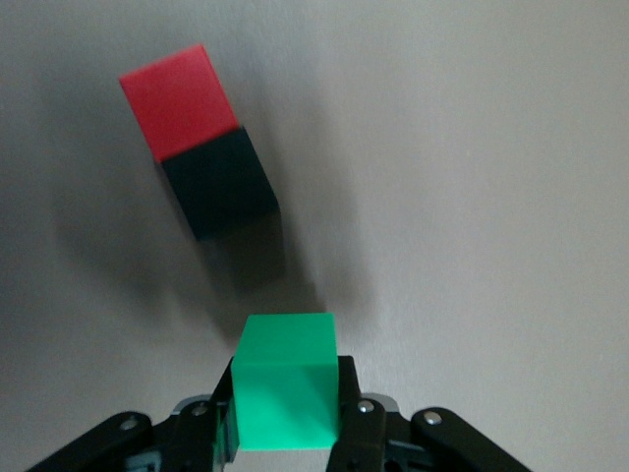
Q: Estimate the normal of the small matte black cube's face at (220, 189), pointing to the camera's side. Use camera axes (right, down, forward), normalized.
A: [0.24, 0.30, -0.92]
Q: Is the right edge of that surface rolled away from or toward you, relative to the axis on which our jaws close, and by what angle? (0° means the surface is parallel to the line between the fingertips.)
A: Away from me by 14 degrees
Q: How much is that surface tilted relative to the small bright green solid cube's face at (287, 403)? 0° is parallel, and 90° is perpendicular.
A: 18 degrees
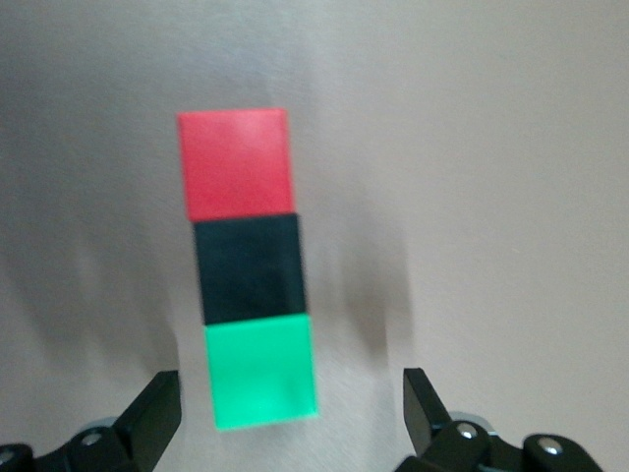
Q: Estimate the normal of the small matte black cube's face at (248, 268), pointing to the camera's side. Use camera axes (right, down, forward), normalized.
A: [0.13, 0.05, -0.99]
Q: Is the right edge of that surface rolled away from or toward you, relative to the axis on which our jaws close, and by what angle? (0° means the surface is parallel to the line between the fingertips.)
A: Away from me by 7 degrees
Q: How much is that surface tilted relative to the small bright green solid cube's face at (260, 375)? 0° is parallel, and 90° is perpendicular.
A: 1 degree
